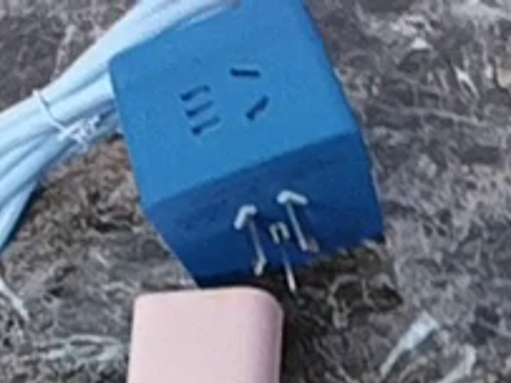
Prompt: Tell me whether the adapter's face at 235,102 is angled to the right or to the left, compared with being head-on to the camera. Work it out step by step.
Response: Normal (right, down, forward): (-0.26, -0.49, -0.83)
Result: Left

